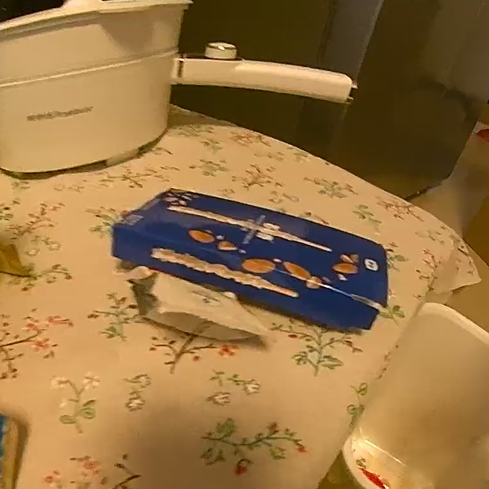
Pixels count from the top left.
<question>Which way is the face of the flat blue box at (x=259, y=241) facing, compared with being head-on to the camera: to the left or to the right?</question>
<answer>right</answer>
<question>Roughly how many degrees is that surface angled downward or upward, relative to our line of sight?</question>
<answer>up by 62°</answer>
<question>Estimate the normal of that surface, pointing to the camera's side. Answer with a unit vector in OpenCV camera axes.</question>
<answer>(0.18, -0.86, -0.48)</answer>
